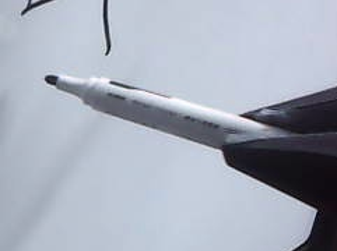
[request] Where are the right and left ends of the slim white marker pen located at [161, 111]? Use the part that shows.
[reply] [287, 145] and [44, 79]
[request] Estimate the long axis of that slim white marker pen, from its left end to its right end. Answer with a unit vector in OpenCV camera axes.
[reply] (0.93, 0.28, -0.22)
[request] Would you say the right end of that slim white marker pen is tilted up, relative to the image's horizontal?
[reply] No
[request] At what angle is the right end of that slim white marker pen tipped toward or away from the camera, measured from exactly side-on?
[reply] Toward the camera by 14°
